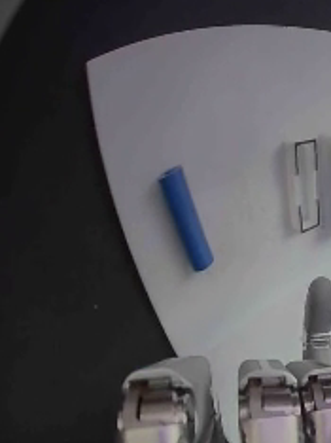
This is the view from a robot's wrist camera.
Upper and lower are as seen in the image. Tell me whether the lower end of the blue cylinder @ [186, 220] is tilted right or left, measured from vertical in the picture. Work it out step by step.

Ends: lower [205, 268]; upper [169, 170]
Result: Right.

